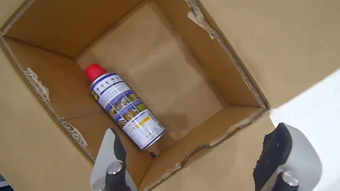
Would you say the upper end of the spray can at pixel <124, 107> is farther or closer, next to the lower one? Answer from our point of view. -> Farther
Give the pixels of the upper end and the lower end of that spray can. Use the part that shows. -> <88, 65> and <155, 142>
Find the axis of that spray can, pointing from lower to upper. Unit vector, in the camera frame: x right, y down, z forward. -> [-0.63, -0.77, 0.11]
